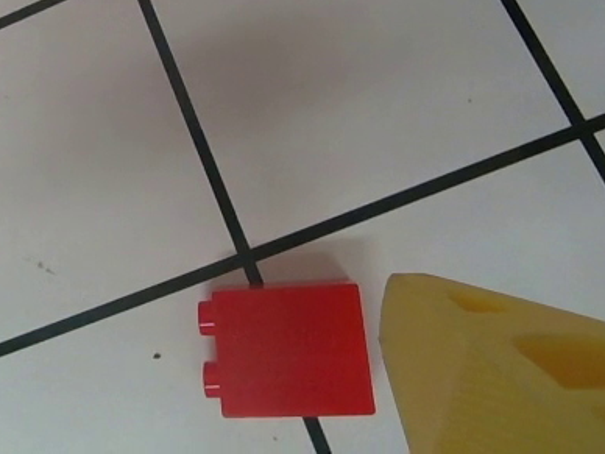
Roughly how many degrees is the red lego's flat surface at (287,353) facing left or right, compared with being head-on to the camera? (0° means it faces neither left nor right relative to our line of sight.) left by 4 deg
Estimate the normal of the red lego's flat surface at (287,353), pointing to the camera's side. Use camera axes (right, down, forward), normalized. [-0.03, 0.06, -1.00]
